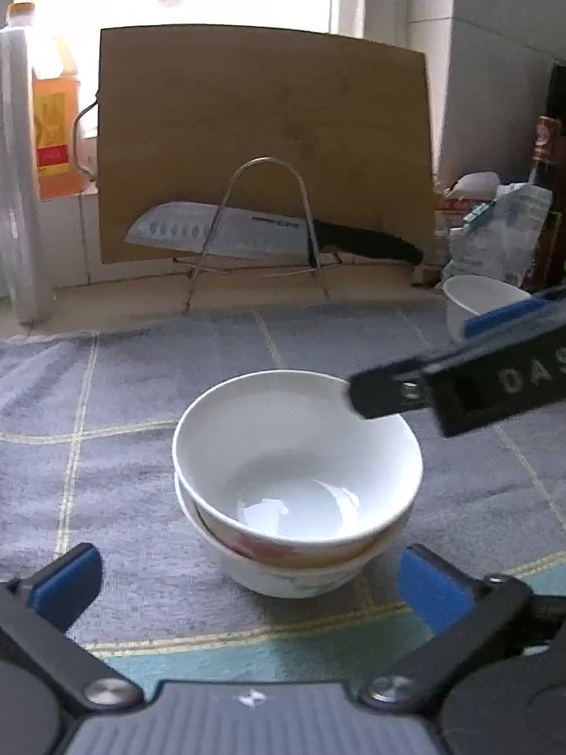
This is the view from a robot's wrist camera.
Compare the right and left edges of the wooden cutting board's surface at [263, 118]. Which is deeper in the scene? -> right
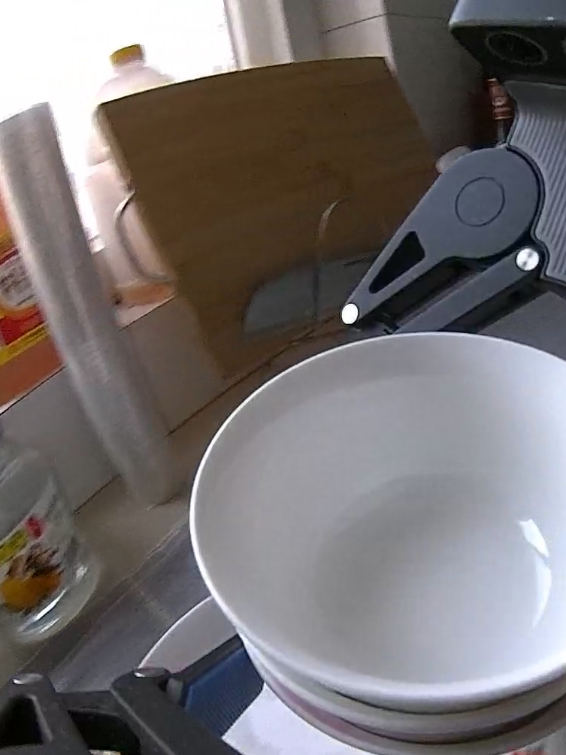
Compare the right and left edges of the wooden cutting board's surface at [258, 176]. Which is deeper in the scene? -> right
